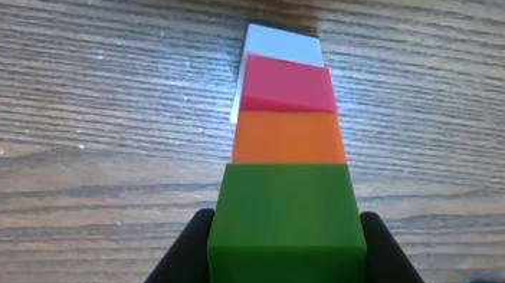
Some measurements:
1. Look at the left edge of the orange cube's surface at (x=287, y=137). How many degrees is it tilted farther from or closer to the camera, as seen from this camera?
3° closer to the camera.
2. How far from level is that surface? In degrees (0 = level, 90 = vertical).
87°.
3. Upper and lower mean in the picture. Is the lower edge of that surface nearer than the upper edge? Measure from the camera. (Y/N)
Y
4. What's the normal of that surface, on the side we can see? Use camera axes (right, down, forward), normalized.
x=-0.01, y=-0.81, z=-0.58
